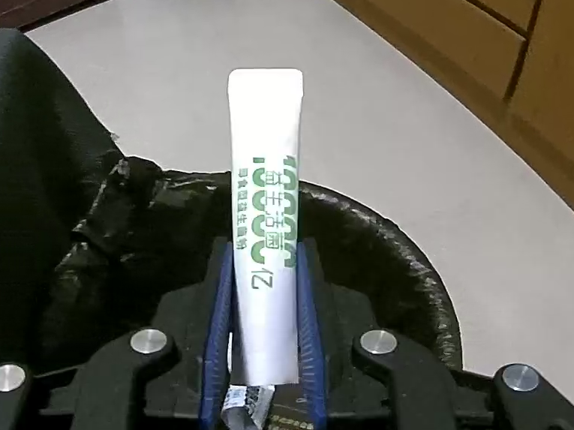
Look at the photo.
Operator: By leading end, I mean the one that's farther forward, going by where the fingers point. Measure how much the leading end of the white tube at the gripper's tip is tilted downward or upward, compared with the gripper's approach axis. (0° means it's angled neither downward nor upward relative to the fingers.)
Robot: upward by 54°
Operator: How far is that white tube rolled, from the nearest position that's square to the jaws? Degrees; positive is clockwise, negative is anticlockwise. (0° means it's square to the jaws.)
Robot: 0
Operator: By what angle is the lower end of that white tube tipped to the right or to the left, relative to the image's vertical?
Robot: 0°
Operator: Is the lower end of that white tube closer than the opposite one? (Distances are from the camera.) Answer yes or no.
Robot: yes
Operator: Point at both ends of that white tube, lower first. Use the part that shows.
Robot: [266, 386] and [265, 69]
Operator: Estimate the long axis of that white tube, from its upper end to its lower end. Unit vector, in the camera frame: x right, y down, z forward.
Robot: [0.01, 0.98, -0.20]
